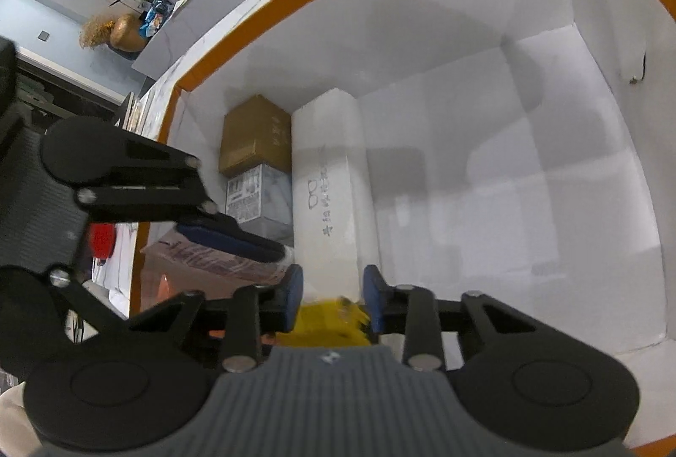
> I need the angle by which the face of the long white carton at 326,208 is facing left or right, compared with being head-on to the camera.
Left by 40°.
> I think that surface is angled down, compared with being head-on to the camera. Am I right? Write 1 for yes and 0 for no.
0
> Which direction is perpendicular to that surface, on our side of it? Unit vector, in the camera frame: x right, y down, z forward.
(-0.59, -0.19, -0.78)
